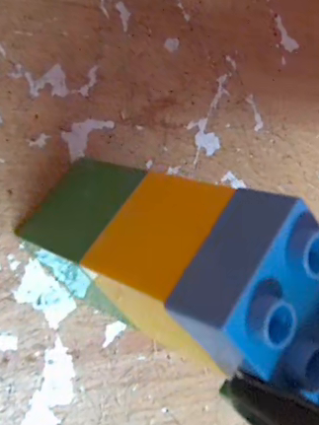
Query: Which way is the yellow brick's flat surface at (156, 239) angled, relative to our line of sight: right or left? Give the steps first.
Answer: Normal (right, down, forward): [-0.60, -0.59, -0.54]
Result: Left.
